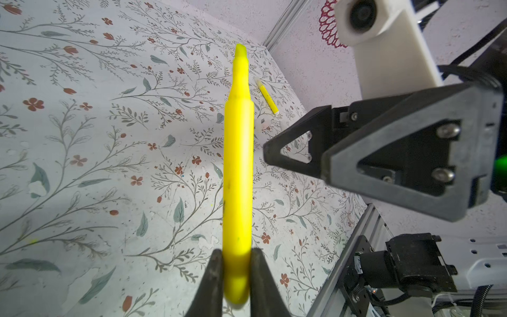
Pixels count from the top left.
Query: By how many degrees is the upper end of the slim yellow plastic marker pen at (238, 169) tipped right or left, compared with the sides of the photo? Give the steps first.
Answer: Ends: upper (240, 44); lower (235, 307)
Result: 1° right
